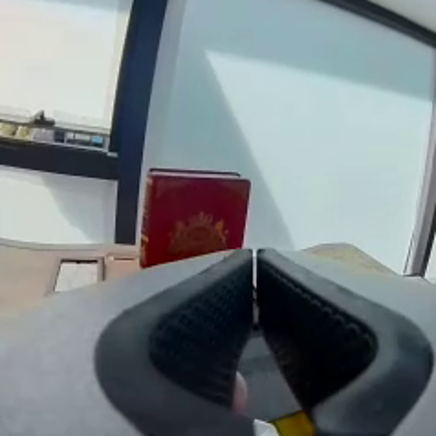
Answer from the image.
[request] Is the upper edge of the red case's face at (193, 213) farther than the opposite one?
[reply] no
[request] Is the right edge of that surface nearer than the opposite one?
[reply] no
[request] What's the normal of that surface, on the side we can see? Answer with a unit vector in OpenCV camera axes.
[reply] (0.30, 0.39, -0.87)
